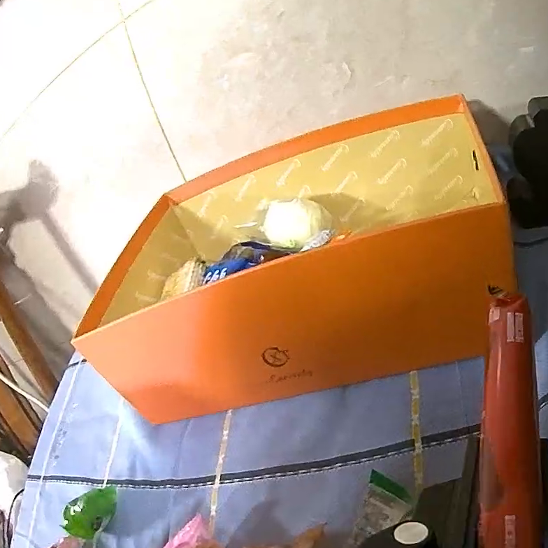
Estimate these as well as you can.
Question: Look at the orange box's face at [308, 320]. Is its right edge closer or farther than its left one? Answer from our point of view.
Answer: Closer

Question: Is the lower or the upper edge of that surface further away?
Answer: Lower

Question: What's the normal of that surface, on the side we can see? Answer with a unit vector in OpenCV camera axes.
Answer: x=-0.21, y=0.61, z=-0.77

